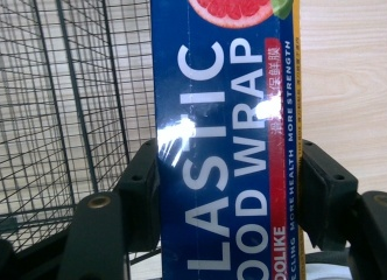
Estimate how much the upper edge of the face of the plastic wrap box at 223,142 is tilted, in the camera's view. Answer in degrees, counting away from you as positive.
-4

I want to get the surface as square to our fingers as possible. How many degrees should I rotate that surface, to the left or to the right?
Turn it 3° to the right

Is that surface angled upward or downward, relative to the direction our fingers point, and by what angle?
14° upward

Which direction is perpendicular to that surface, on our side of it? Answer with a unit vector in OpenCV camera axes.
[-0.08, 0.06, -0.99]

